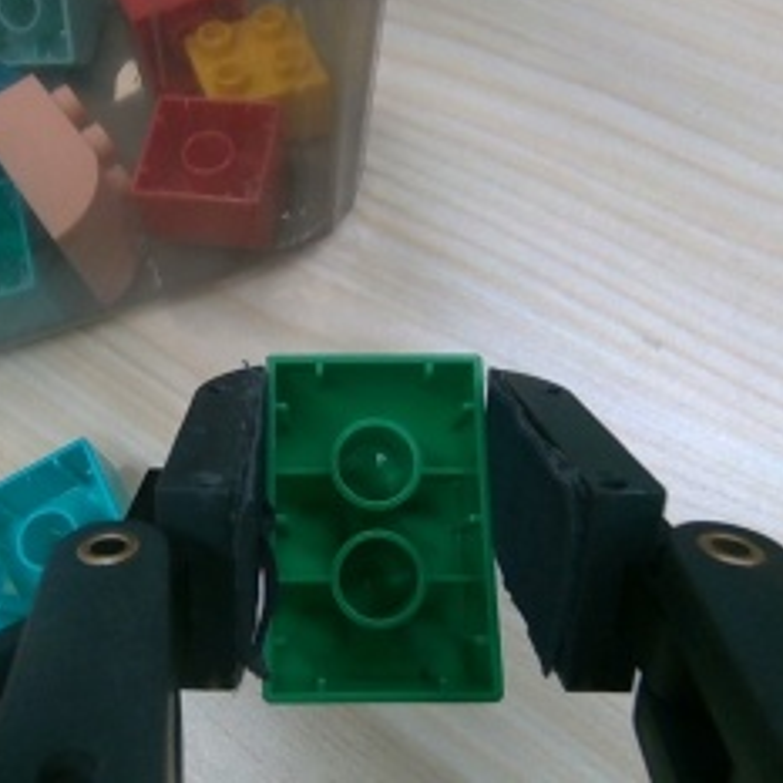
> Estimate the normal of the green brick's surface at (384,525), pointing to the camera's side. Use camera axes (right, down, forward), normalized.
[0.10, -0.26, -0.96]
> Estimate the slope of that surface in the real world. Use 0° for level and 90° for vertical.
8 degrees.
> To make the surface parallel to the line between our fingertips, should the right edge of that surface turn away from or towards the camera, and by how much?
Turn it 1 degree away from the camera.
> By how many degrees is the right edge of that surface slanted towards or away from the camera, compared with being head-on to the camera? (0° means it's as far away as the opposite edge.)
5 degrees away.
